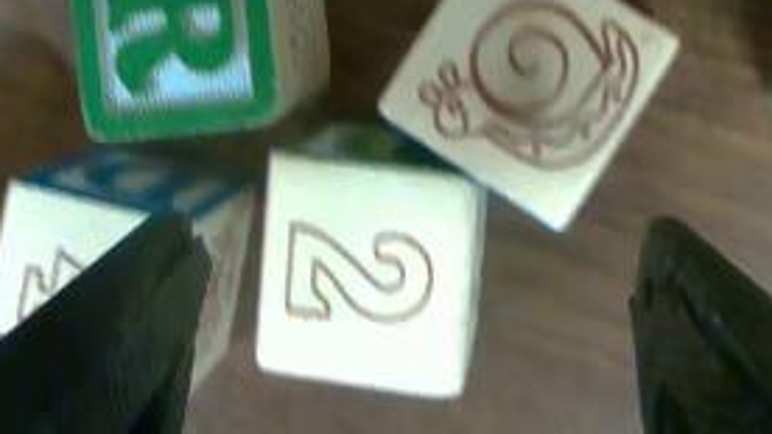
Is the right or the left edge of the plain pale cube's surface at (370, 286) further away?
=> the left edge
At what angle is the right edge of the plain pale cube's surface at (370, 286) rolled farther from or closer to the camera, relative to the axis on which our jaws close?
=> 8° closer to the camera
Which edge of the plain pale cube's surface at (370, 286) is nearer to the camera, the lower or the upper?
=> the upper edge
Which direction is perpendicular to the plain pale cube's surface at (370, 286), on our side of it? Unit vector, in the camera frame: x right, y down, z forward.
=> [-0.16, 0.26, -0.95]
